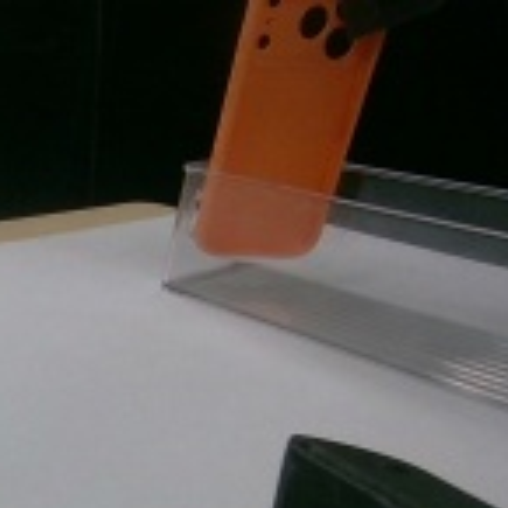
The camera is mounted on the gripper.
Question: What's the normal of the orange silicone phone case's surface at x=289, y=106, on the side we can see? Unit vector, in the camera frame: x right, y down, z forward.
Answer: (0.20, 0.19, -0.96)

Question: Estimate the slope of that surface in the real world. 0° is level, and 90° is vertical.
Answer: 85 degrees

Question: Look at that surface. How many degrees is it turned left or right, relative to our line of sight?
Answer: 13 degrees right

